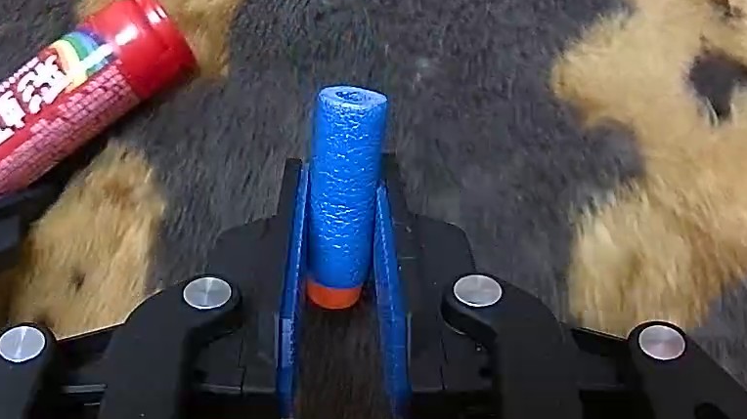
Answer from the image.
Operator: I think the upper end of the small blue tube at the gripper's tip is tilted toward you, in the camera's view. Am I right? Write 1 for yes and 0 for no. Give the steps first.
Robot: Ends: upper 352,86; lower 335,291
Axis, lower to upper (right, down, forward): x=0.09, y=-0.88, z=-0.47
Result: 1
